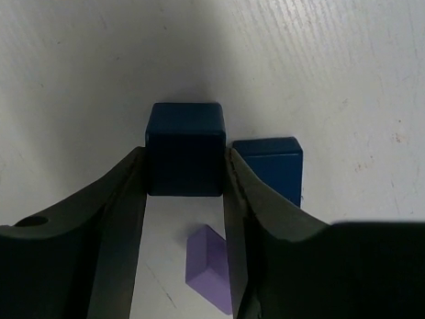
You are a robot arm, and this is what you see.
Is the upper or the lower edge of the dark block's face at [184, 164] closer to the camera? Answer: the upper edge
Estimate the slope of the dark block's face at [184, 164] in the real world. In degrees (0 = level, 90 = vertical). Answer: 4 degrees
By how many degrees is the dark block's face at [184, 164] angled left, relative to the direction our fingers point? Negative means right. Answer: -3
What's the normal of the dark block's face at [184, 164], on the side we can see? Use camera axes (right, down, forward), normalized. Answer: (0.07, 0.45, -0.89)
